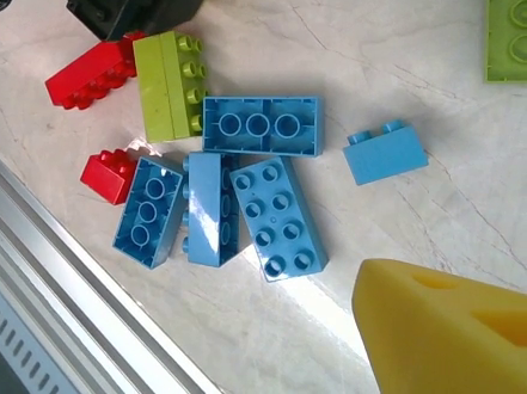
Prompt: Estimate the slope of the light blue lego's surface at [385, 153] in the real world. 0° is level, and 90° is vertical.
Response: 1 degree.

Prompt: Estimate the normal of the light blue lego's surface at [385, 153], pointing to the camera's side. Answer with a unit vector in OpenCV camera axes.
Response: [-0.27, 0.16, -0.95]

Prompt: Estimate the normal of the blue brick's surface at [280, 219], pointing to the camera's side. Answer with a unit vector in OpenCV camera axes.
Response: [-0.27, 0.15, -0.95]

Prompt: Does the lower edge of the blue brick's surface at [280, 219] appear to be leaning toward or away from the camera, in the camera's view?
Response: Away.

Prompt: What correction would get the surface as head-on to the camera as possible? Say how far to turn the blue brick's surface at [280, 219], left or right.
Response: Turn it right by 14 degrees.

